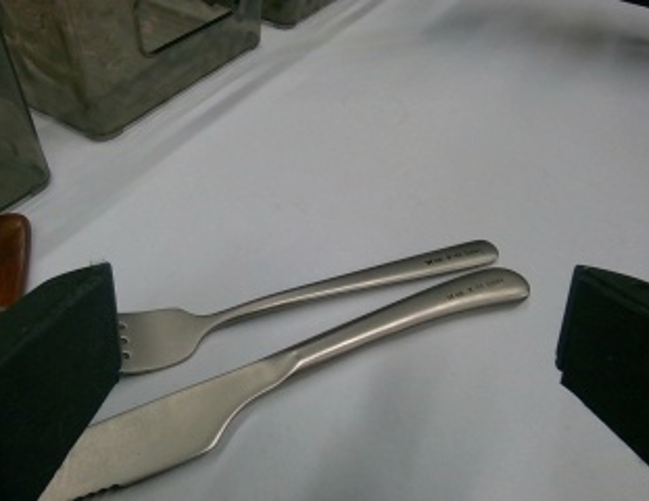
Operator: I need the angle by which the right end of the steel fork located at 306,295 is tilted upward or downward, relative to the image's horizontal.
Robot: up by 15 degrees
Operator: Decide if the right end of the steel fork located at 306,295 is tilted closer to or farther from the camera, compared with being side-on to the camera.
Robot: farther
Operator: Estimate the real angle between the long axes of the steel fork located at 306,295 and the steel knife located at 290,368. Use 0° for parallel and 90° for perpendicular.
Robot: 7 degrees
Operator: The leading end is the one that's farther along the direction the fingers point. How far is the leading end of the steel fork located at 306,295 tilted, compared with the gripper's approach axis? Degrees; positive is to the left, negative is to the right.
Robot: -69
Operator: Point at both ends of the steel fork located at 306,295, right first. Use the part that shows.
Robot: 495,243 and 116,347
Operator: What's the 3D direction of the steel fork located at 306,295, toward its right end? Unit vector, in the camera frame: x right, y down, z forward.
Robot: (0.90, -0.22, 0.36)
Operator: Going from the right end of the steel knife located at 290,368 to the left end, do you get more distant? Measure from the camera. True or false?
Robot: false
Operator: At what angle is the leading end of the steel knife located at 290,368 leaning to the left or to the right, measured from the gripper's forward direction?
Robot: right by 62 degrees
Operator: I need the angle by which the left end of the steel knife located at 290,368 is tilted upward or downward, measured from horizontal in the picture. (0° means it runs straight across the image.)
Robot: down by 26 degrees
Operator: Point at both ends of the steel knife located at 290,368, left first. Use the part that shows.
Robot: 35,489 and 514,260
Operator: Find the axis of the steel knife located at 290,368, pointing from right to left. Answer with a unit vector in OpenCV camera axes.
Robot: (-0.85, 0.32, -0.42)
